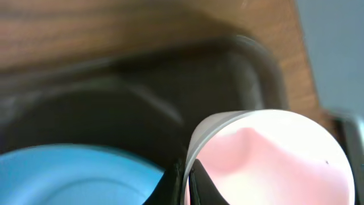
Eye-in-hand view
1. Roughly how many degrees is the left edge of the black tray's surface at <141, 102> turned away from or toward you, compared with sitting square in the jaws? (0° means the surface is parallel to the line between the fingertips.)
Toward me by 5 degrees.
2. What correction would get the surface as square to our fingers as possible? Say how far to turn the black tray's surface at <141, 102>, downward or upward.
Turn it downward by 23 degrees.
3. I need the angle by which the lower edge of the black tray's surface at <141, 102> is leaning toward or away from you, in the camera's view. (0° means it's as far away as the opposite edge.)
Away from me by 3 degrees.
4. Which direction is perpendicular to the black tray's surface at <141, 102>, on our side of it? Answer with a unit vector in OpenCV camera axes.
(0.08, 0.06, -0.99)
